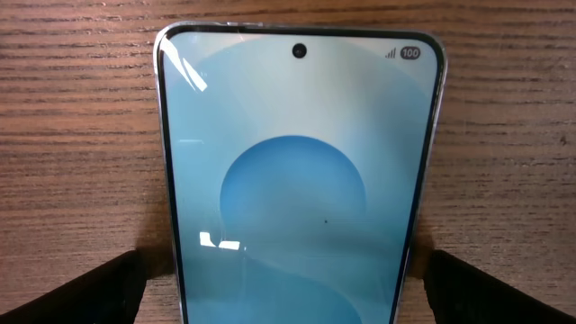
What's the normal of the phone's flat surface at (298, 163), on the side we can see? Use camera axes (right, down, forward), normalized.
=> [0.01, 0.30, -0.95]
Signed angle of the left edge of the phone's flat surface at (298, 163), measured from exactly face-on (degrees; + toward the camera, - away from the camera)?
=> 3
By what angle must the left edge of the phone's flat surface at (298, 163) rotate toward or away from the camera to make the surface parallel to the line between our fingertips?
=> turn it 1 deg away from the camera
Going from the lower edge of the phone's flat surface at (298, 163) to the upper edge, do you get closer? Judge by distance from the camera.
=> yes
